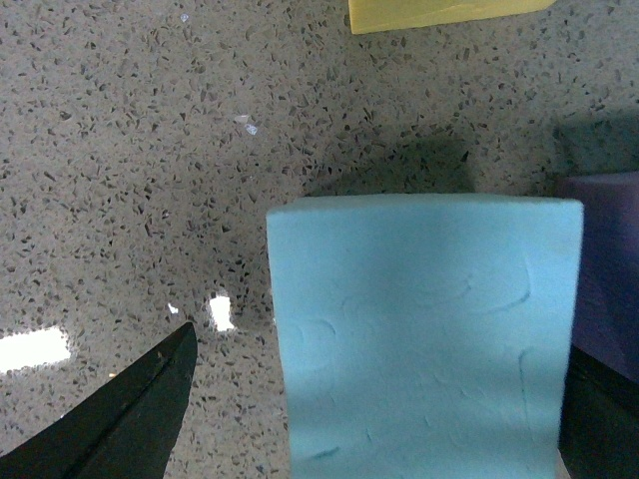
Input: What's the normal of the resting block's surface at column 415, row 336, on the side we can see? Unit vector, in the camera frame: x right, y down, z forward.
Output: [-0.08, 0.16, -0.98]
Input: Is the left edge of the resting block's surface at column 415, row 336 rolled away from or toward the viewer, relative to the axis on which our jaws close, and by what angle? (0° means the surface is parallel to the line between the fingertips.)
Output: away by 5 degrees
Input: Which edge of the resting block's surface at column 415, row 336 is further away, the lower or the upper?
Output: lower
